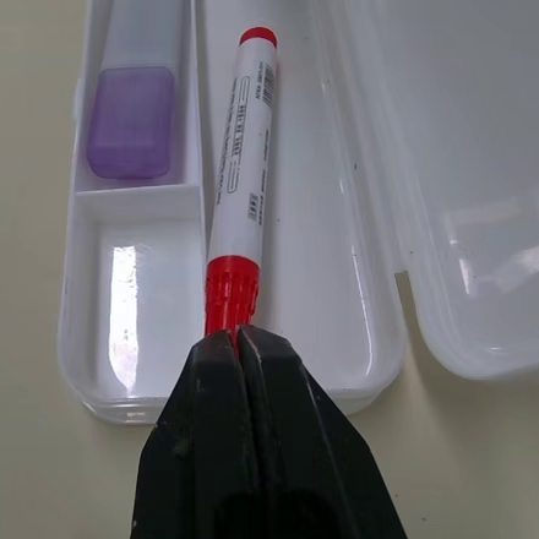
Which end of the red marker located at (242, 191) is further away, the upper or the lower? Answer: the upper end
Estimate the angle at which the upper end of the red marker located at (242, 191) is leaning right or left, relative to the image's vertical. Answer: right by 7°
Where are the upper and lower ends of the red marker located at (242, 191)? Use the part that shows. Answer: (261, 27) and (225, 336)
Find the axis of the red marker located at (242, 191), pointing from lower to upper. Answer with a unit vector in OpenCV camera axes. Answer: x=0.07, y=-0.87, z=0.48
